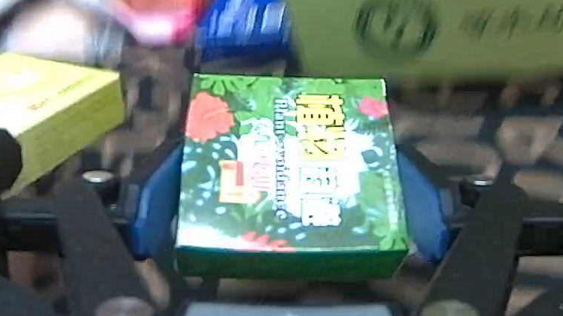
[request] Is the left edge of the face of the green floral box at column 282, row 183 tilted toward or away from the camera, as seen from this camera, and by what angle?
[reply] Toward the camera by 2°.
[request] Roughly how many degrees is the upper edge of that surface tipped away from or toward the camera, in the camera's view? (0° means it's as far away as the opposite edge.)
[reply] Away from the camera by 31°.
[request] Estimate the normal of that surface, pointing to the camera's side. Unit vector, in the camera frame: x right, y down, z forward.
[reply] [0.03, -0.55, -0.84]
